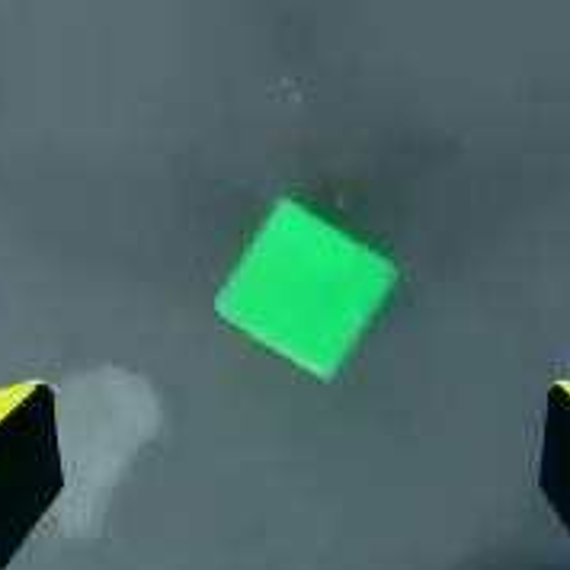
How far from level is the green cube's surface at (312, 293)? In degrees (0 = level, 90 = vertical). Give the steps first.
Normal (right, down, forward): x=-0.08, y=0.09, z=-0.99
Up: x=-0.09, y=0.07, z=-0.99
Result: 1°
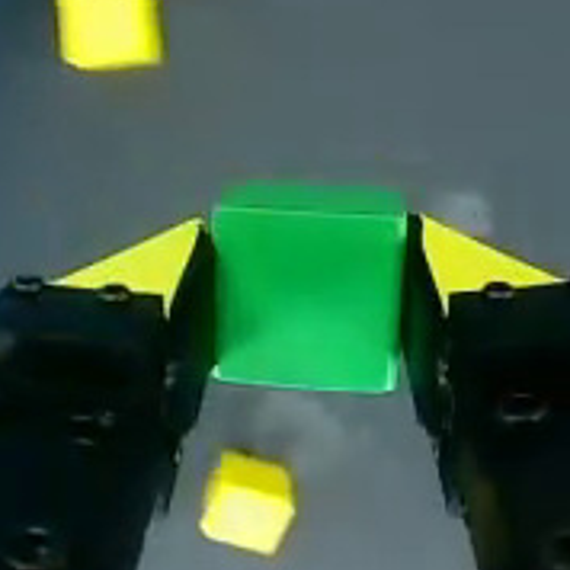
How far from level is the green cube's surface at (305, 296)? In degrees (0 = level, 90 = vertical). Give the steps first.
Normal (right, down, forward): x=-0.17, y=0.41, z=-0.90
Up: x=0.00, y=0.26, z=-0.97
Result: 14°
